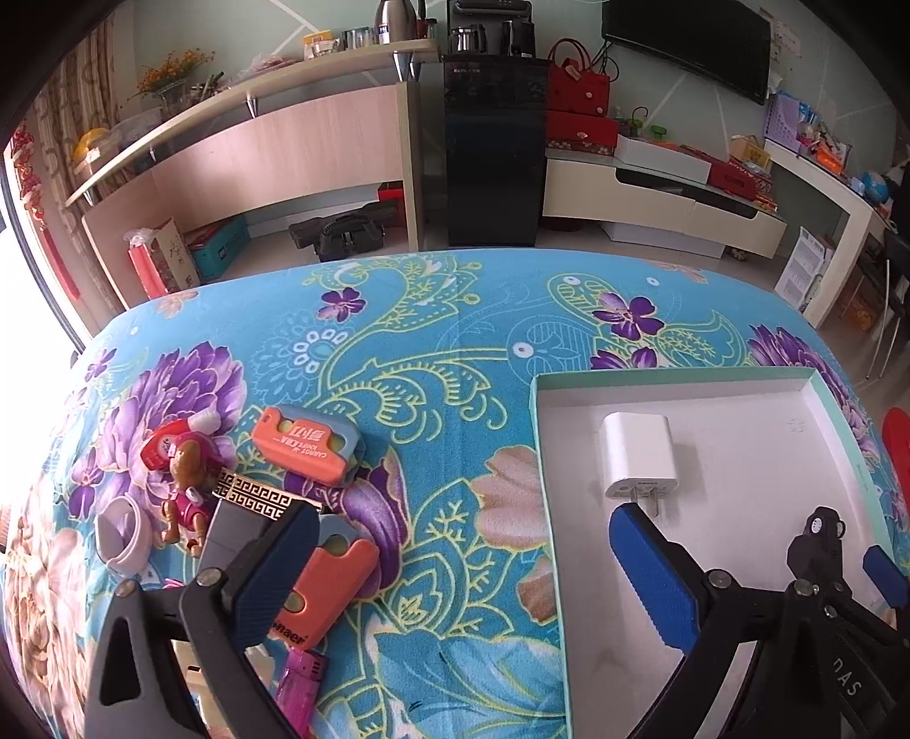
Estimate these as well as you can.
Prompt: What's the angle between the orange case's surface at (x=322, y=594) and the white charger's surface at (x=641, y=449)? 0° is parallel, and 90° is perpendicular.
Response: 30°.

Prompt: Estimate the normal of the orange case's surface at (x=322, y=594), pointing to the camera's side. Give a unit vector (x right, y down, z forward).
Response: (0.39, -0.42, -0.82)

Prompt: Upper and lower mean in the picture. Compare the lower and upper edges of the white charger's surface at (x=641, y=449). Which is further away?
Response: The upper edge.

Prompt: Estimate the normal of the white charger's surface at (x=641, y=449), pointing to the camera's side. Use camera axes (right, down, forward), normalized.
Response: (-0.06, -0.66, -0.75)

